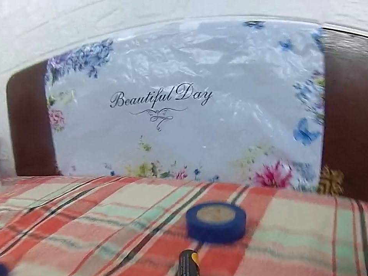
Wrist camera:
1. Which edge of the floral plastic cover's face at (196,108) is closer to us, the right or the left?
The right edge.
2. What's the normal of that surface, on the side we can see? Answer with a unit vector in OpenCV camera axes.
x=-0.38, y=0.12, z=-0.92
